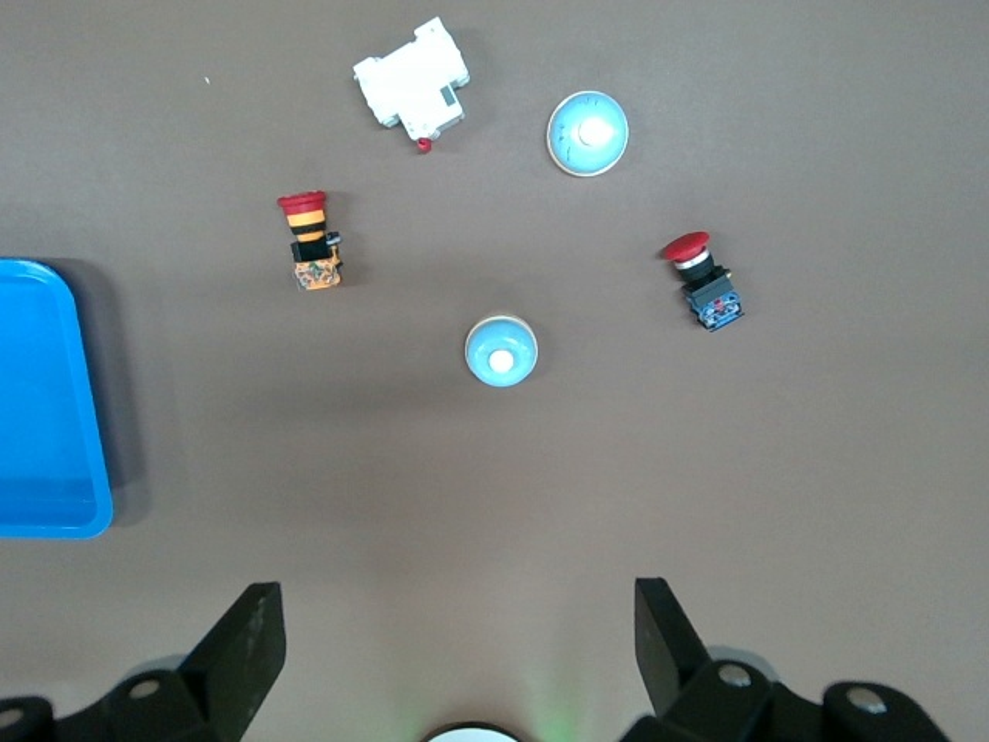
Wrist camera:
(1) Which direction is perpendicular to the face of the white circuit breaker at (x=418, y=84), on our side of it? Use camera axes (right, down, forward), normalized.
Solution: (-0.01, 0.28, -0.96)
